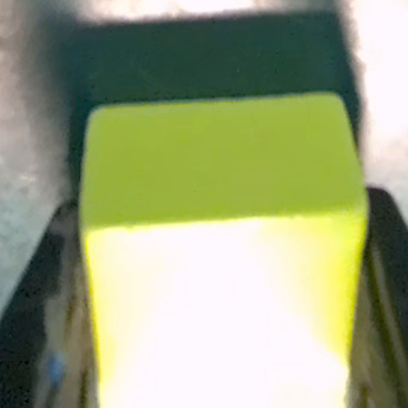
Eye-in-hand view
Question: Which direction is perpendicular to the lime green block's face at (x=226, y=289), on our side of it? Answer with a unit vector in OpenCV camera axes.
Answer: (0.02, 0.77, -0.64)

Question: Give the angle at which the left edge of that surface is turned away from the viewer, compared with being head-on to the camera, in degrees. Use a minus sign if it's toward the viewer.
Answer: -4

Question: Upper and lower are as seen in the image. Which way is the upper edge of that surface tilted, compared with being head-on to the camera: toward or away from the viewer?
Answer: toward the viewer

